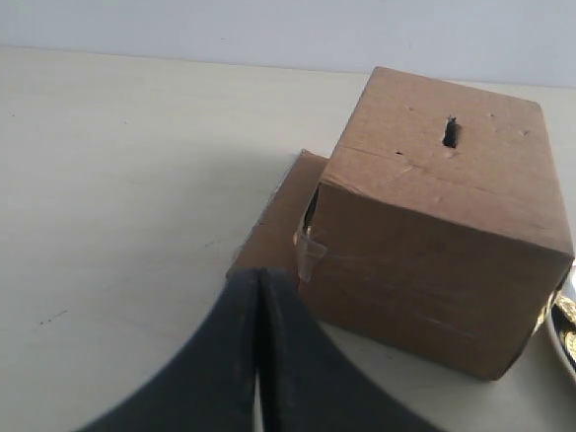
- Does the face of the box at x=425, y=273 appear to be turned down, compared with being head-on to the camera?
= yes
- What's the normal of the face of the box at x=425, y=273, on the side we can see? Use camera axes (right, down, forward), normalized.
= x=-0.30, y=0.53, z=-0.79
